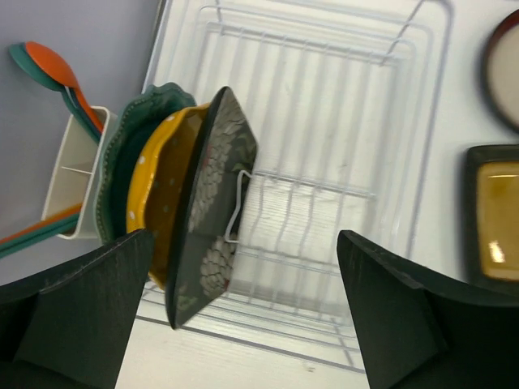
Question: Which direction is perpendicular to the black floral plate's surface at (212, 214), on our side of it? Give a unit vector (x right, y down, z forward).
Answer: (0.97, 0.19, -0.15)

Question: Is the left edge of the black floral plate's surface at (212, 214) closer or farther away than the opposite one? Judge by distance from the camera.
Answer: Closer.

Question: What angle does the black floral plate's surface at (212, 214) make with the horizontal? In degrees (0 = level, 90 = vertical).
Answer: 85 degrees.

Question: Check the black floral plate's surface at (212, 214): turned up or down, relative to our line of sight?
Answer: Down.

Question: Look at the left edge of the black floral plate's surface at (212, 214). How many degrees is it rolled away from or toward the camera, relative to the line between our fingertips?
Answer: 76 degrees toward the camera.

